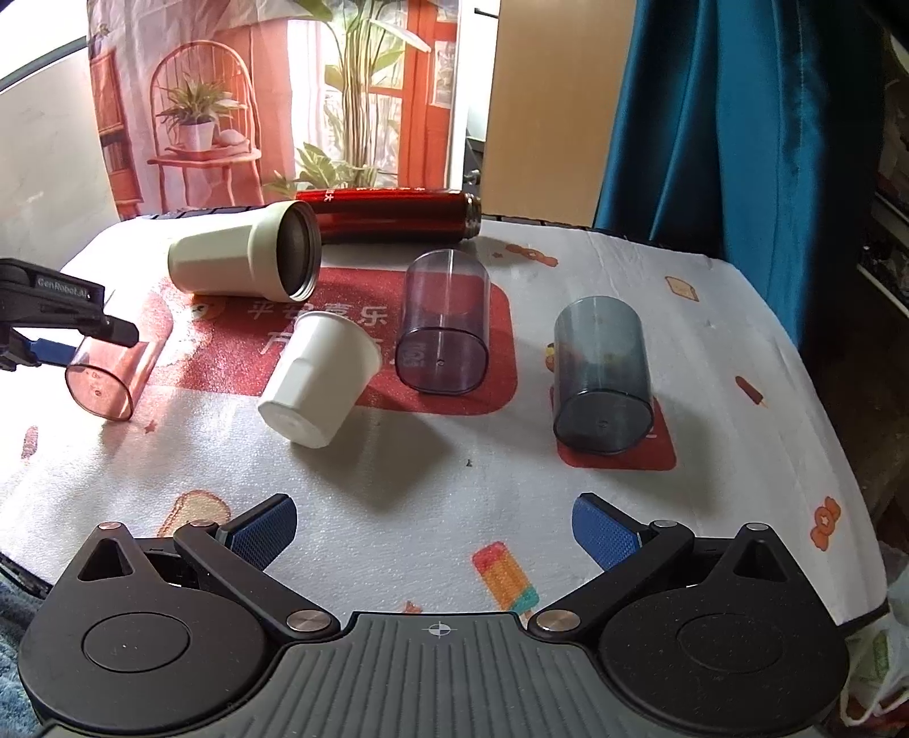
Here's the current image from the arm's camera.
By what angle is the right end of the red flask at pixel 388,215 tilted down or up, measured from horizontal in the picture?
Down by 1 degree
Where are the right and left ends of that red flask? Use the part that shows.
481,219 and 295,217
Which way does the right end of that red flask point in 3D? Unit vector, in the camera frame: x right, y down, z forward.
[0.99, 0.03, 0.11]
